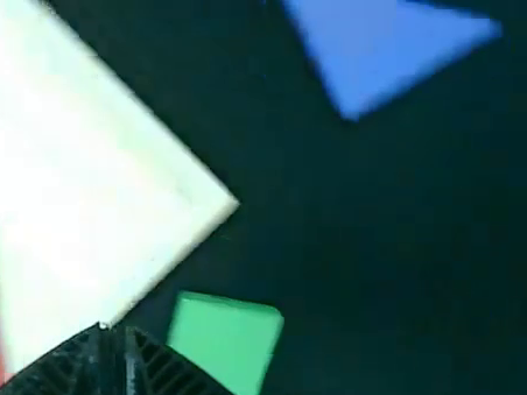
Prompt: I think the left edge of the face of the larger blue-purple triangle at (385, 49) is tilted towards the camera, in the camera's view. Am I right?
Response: Yep

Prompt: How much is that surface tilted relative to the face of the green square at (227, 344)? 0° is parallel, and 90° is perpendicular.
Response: 1°

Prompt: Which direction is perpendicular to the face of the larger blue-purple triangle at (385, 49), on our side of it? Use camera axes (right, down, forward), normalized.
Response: (0.20, 0.26, -0.94)

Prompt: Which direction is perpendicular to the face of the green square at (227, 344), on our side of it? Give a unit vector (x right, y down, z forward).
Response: (0.18, 0.26, -0.95)

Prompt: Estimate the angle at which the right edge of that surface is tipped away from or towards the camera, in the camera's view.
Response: Away by 7°

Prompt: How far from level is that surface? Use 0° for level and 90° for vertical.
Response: 3°

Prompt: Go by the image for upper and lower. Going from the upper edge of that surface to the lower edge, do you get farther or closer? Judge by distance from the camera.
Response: Farther

